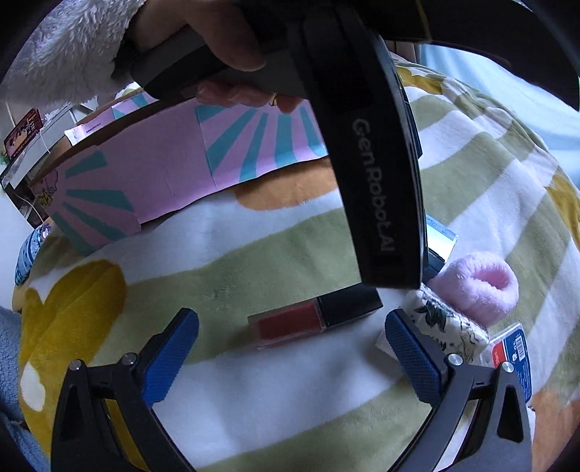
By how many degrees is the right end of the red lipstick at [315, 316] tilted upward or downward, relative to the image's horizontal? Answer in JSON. {"direction": "up", "degrees": 19}
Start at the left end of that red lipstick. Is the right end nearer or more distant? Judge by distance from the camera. more distant
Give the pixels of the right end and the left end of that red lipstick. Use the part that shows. [378, 291] and [252, 336]
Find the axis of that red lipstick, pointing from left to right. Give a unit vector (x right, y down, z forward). [0.95, -0.28, 0.14]
